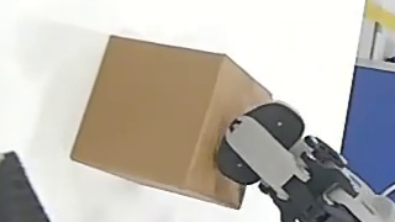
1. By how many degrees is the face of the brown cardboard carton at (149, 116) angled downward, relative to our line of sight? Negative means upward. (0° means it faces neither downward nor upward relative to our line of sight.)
-17
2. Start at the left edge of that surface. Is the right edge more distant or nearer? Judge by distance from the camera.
nearer
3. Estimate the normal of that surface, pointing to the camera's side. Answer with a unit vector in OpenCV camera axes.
[-0.44, -0.26, -0.86]
